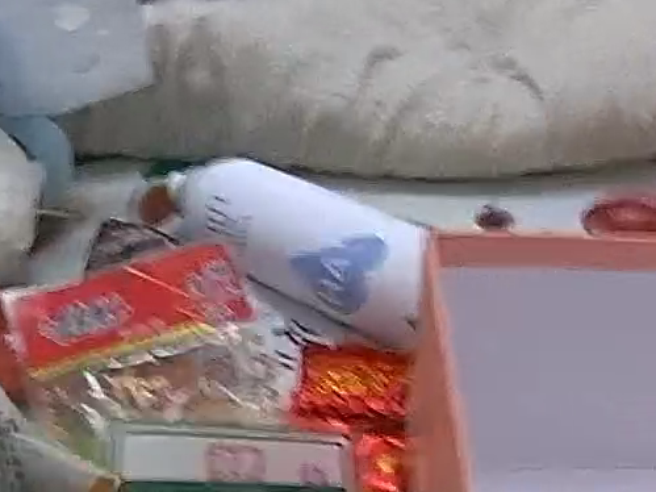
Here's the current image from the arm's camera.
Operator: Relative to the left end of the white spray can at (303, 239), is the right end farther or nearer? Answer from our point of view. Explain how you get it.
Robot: Ends: right (432, 311); left (171, 171)
Axis, left to right (right, down, forward): (0.76, 0.40, -0.52)
Result: Nearer.
